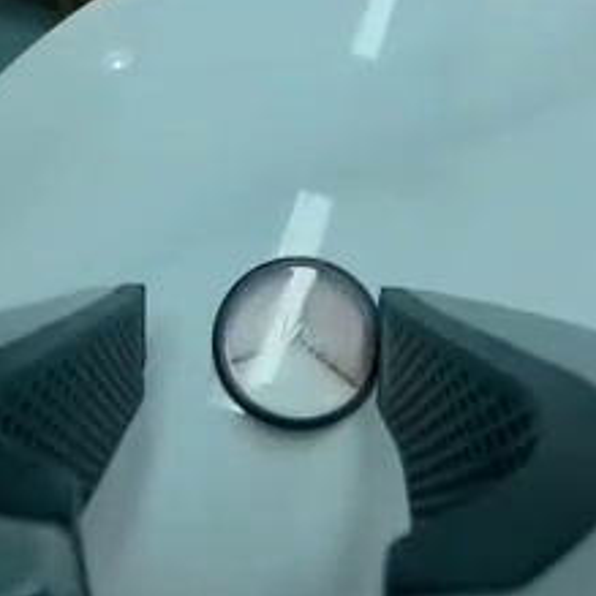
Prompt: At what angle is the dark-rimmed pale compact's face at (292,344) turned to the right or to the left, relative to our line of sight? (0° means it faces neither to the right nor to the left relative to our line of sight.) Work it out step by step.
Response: Normal (right, down, forward): x=0.10, y=-0.21, z=-0.97
Result: 5 deg right.

